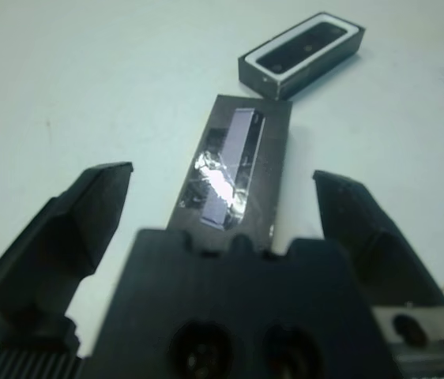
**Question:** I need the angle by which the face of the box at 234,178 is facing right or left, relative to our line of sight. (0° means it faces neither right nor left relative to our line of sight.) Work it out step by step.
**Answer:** Normal (right, down, forward): x=-0.06, y=-0.49, z=-0.87
Result: Left by 1 deg.

